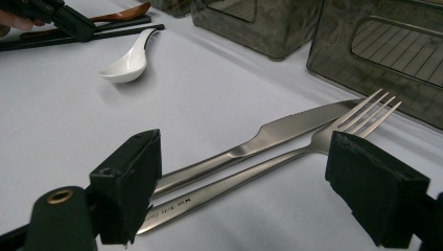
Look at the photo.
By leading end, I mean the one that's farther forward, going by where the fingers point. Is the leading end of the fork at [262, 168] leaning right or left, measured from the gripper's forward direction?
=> right
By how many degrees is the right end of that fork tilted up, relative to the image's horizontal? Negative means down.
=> 25
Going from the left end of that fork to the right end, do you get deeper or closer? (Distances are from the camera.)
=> deeper
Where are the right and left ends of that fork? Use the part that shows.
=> [400, 102] and [136, 227]
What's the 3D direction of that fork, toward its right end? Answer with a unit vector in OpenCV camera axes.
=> x=0.90, y=-0.37, z=0.21
